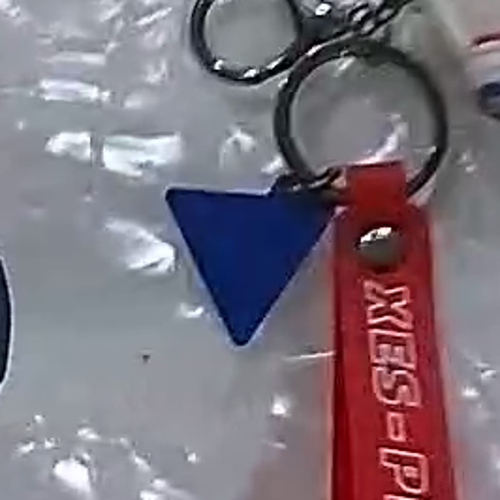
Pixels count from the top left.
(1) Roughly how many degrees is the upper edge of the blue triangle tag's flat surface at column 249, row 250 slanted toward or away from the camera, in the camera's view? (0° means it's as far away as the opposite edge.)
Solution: Toward the camera by 1°.
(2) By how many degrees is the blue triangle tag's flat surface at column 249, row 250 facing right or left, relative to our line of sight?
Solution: Left by 5°.
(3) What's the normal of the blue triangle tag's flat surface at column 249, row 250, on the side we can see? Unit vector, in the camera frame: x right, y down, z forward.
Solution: x=-0.09, y=0.01, z=-1.00
